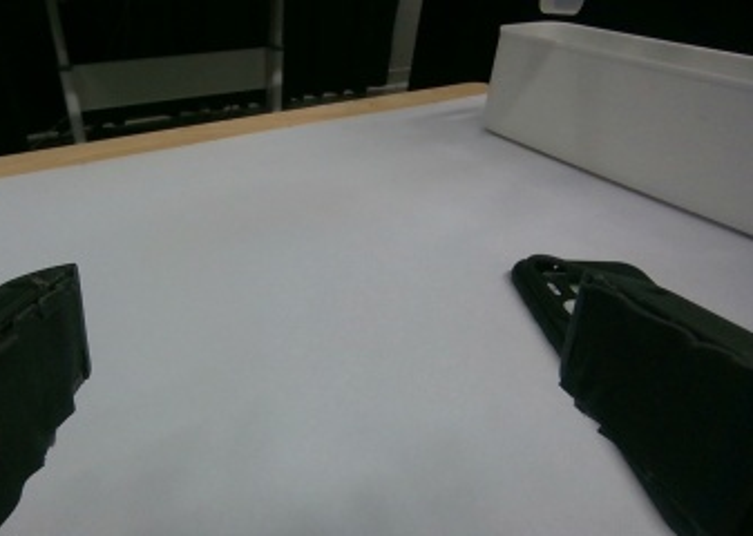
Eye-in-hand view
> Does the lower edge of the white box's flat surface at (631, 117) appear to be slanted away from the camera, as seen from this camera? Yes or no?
Yes
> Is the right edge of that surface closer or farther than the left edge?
Closer
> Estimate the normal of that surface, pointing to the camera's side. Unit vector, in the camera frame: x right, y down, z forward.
x=-0.76, y=0.32, z=-0.56
